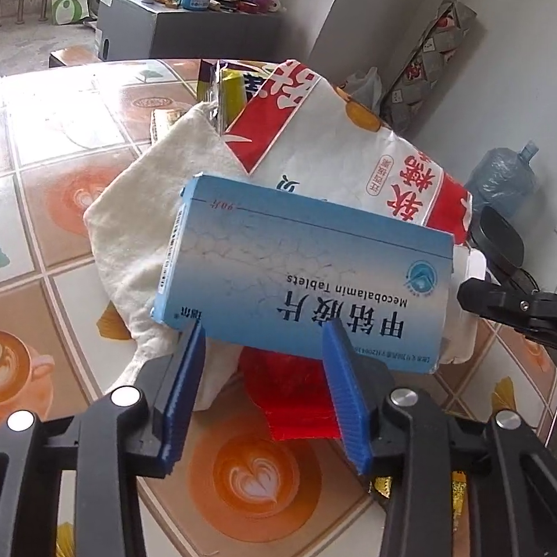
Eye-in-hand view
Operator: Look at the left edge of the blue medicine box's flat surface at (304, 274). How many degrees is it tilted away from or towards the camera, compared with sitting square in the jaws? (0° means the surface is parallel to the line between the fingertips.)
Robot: towards the camera by 4°
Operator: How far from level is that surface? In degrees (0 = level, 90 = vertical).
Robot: 33°
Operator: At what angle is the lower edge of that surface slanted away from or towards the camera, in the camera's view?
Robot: towards the camera by 6°
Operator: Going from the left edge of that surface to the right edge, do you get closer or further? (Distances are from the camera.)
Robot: further
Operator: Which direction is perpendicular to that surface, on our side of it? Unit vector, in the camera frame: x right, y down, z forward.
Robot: [0.13, -0.10, -0.99]
